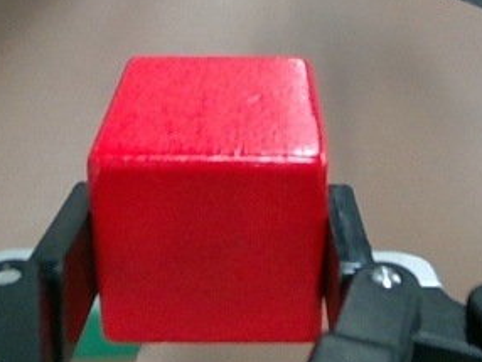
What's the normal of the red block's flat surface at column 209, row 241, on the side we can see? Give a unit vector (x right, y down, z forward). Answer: [-0.01, 0.50, -0.86]
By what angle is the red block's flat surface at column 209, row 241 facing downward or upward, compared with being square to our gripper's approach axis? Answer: 7° downward
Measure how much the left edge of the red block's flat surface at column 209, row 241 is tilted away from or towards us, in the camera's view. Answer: 3° away from us
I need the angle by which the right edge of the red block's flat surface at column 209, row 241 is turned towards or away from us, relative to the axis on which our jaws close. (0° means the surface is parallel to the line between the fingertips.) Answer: 0°
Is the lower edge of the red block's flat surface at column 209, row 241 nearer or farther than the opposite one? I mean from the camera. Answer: farther
